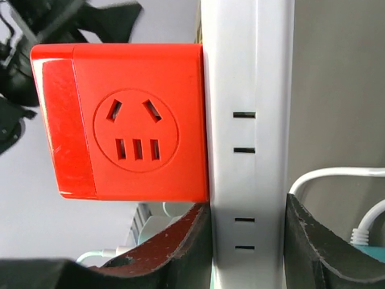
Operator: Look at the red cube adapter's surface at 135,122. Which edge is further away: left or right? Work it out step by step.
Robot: Normal (right, down, forward): (-0.19, 0.31, -0.93)
Result: Left.
